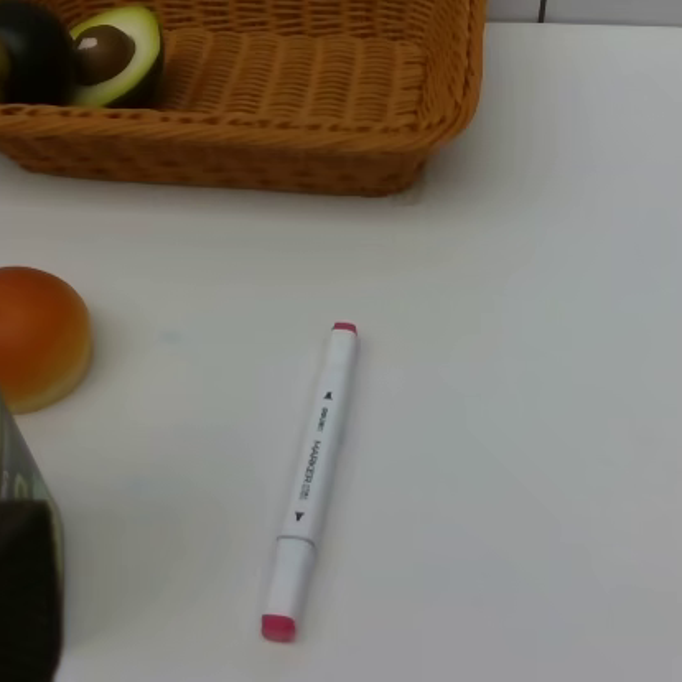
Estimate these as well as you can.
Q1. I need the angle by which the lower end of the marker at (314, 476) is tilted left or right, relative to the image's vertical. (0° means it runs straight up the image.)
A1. 13 deg left

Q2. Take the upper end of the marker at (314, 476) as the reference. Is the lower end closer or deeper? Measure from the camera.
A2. closer

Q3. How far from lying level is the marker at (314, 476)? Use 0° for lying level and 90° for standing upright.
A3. 3 deg

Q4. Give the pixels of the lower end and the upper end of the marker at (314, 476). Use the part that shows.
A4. (277, 641) and (349, 323)

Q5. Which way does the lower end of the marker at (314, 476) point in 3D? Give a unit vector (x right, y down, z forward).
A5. (-0.17, 0.74, -0.65)

